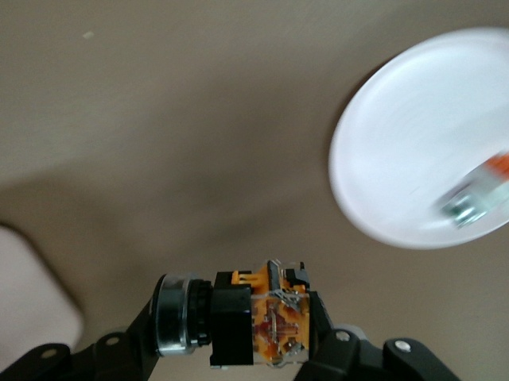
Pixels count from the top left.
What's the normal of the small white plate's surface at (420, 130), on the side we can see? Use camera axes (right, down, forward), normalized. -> x=-0.09, y=0.42, z=-0.90
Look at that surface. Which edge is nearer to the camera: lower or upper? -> Upper
